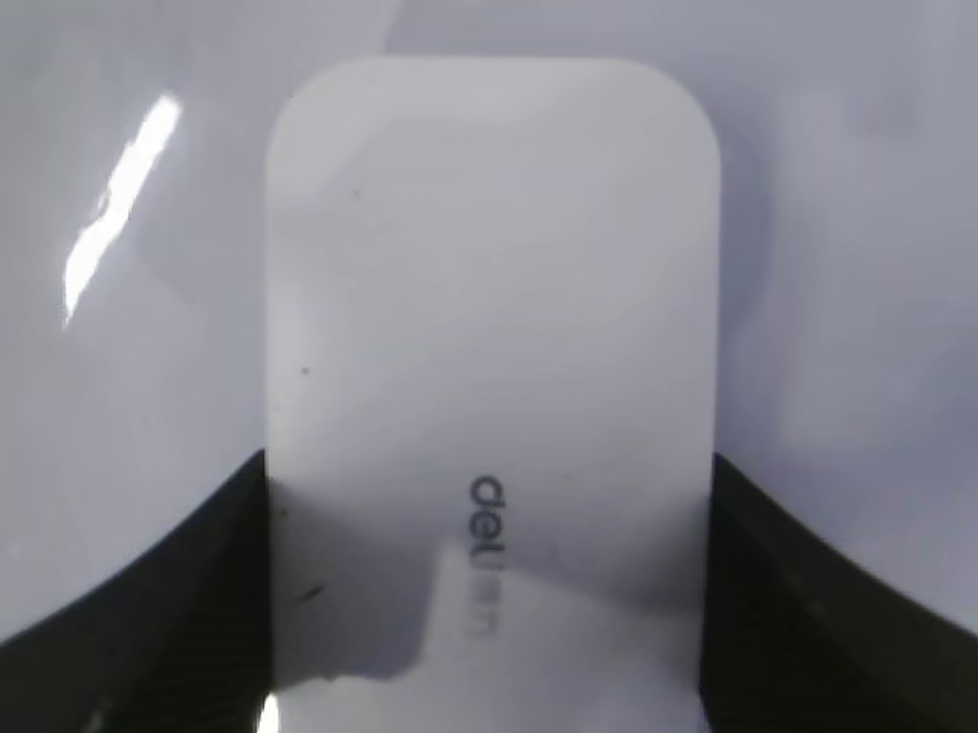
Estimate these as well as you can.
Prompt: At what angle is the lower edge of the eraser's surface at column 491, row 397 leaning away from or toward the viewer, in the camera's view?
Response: Away by 8°.

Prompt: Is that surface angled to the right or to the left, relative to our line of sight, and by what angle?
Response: 0°.

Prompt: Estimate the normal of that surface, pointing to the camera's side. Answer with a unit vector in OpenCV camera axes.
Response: x=0.00, y=0.10, z=-1.00

